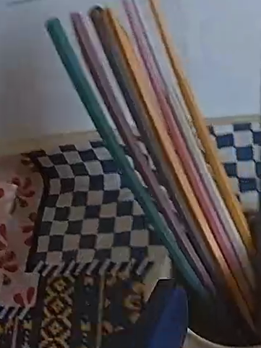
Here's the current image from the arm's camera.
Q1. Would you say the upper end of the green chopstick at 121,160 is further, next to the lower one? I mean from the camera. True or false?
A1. false

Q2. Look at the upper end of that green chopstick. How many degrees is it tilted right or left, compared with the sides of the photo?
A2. left by 29 degrees

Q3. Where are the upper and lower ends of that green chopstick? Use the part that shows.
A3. 50,18 and 204,297

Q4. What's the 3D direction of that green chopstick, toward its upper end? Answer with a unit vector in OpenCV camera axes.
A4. [-0.49, -0.85, -0.18]

